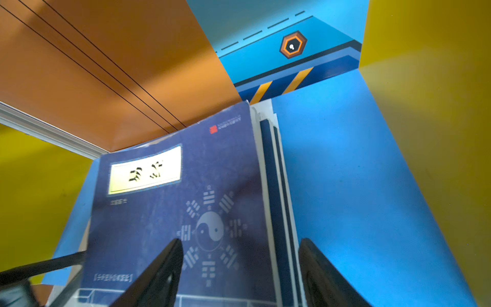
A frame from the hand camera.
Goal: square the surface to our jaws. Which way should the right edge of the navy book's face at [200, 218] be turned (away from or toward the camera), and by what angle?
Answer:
turn it away from the camera by 27°
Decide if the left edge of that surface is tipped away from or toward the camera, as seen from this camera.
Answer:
away
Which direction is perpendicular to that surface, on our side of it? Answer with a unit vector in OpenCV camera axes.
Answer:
(-0.42, -0.31, -0.85)
